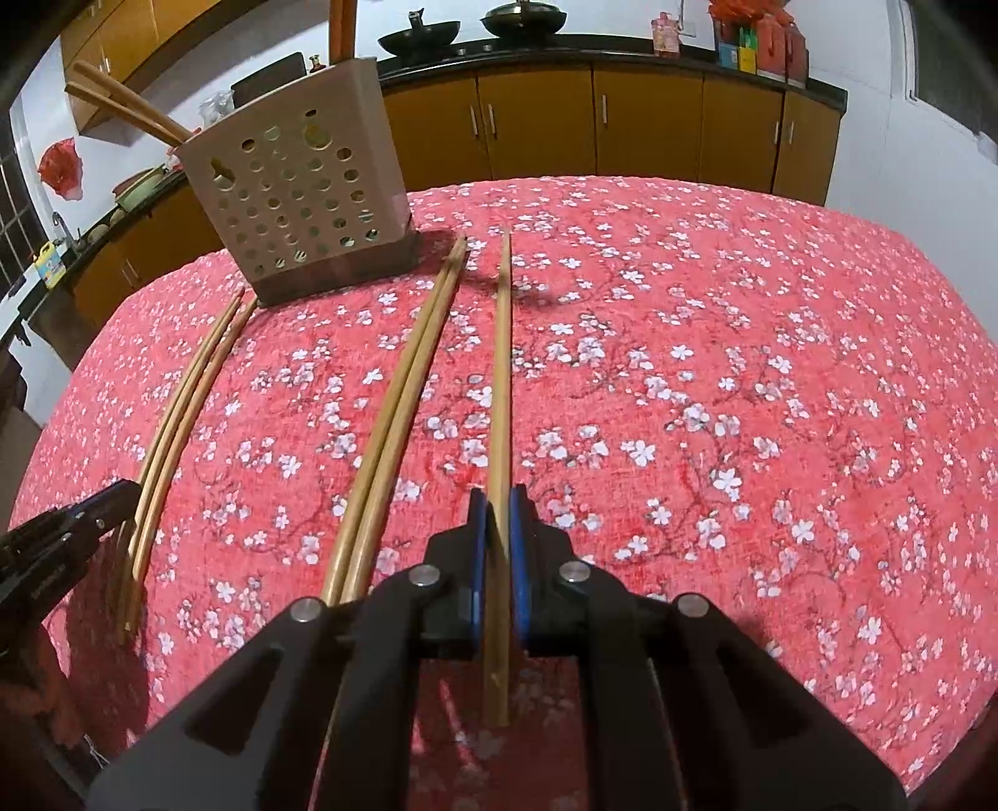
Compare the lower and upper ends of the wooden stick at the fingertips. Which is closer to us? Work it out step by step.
Ends: upper (504, 231); lower (495, 725)
Axis, lower to upper (right, down, forward): [0.02, -0.78, 0.63]
Result: The lower end

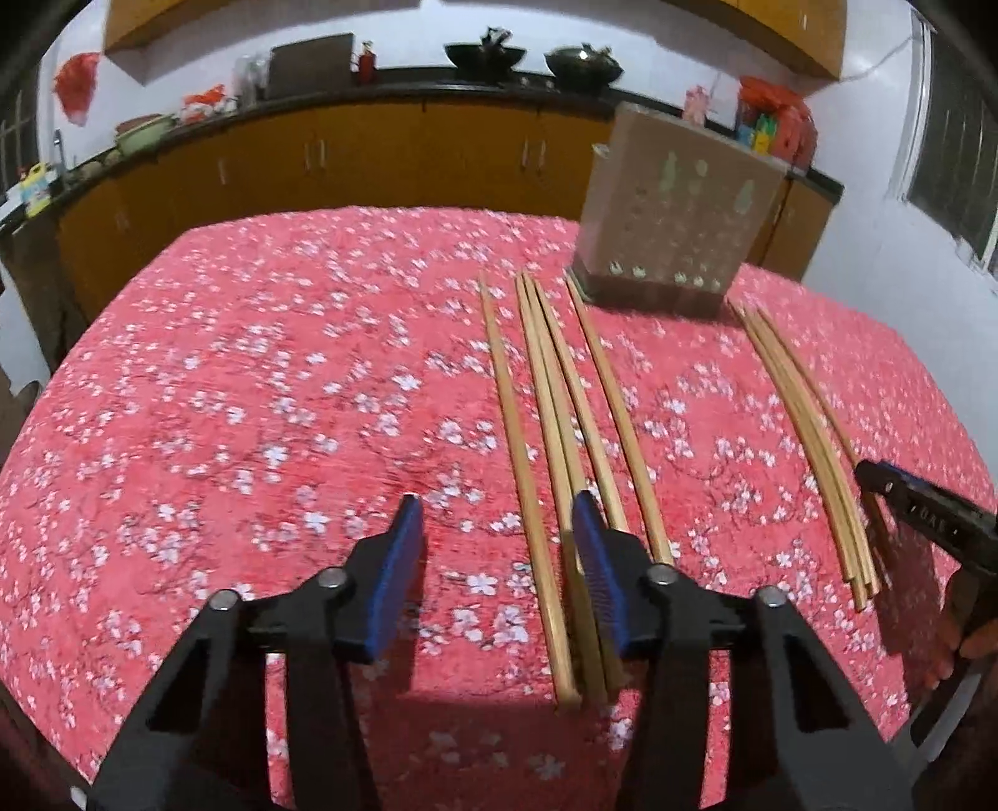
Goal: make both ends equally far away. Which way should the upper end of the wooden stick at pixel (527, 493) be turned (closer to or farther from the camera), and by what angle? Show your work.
Ends: upper (481, 275); lower (570, 708)
Axis, lower to upper (right, down, forward): [-0.14, -0.74, 0.66]
Result: Turn it closer to the camera by 40°

